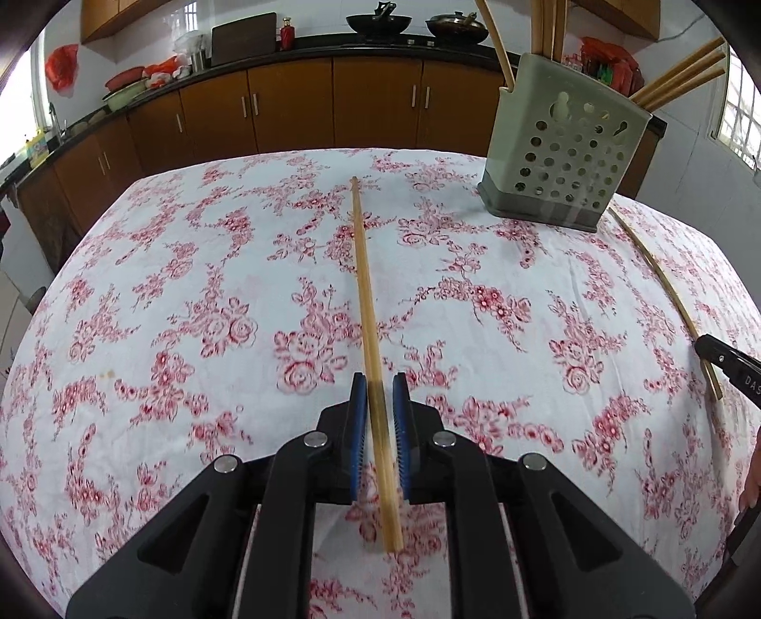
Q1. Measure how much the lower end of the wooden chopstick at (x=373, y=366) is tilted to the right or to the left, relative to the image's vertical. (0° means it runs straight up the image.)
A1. 6 deg to the right

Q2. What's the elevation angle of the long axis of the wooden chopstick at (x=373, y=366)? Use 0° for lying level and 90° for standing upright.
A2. 0 deg

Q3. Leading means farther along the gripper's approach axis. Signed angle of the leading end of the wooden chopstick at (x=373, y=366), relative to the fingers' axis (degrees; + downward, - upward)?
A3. -36

